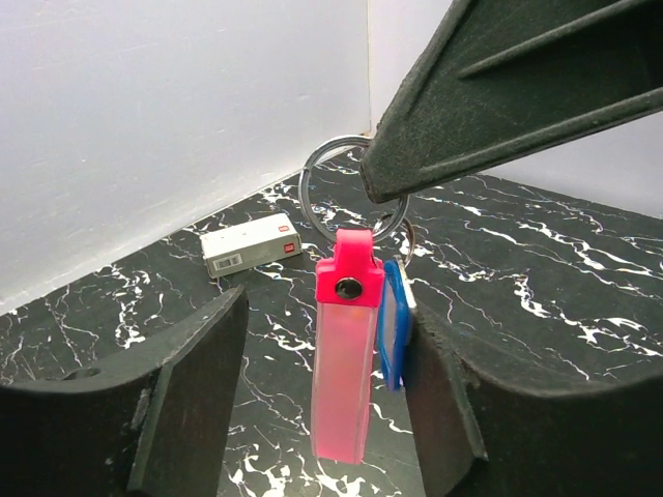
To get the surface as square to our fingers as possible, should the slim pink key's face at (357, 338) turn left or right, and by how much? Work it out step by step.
Normal (right, down, forward): (-0.10, 0.34, -0.93)
Fingers: (0.00, -0.76, 0.65)
Result: turn it 7 degrees right
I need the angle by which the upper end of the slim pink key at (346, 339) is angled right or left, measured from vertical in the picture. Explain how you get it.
Ends: upper (354, 229); lower (336, 461)
Result: 4 degrees right
